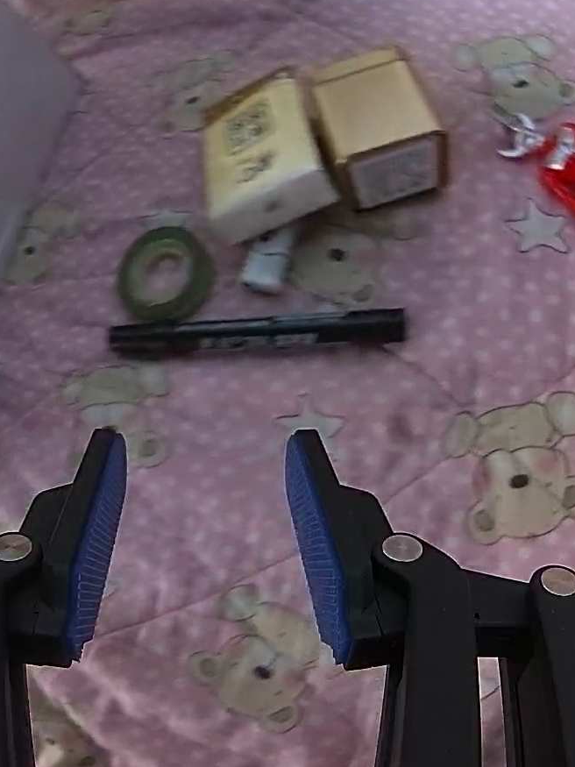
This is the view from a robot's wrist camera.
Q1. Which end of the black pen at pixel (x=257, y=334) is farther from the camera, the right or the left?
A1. The left end

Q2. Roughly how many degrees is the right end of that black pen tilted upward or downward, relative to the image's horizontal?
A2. 4 deg upward

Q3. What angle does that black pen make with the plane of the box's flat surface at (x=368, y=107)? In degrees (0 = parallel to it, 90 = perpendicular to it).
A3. 0 deg

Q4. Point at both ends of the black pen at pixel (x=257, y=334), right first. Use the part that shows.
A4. (x=405, y=323) and (x=109, y=343)

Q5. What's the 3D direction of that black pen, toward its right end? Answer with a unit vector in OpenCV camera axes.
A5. (0.96, -0.03, -0.26)

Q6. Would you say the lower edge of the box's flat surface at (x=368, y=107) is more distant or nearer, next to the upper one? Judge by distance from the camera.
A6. Nearer

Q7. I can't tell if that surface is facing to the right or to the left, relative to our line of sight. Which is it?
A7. To the left

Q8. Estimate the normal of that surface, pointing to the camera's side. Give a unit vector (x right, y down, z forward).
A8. (-0.26, -0.19, -0.95)

